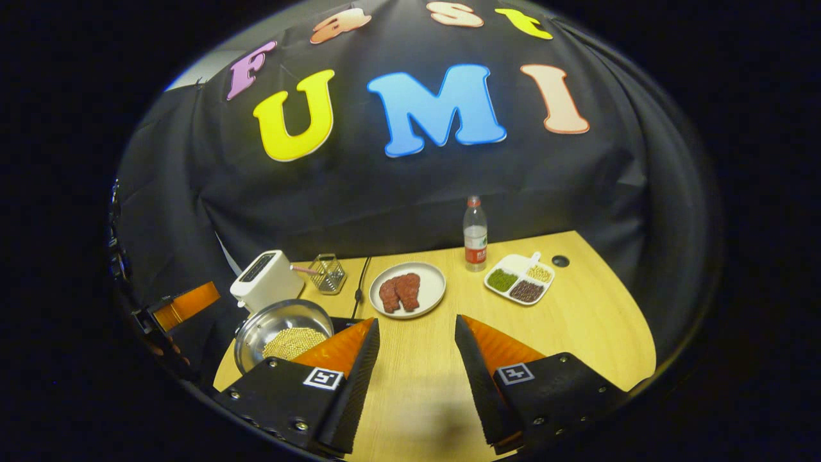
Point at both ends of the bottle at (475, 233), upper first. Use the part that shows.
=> (472, 196) and (476, 271)
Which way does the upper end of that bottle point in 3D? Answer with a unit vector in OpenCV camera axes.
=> [-0.15, -0.94, -0.30]
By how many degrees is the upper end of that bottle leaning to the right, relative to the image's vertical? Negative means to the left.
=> -3
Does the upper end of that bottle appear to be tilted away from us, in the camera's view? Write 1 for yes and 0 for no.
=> 0
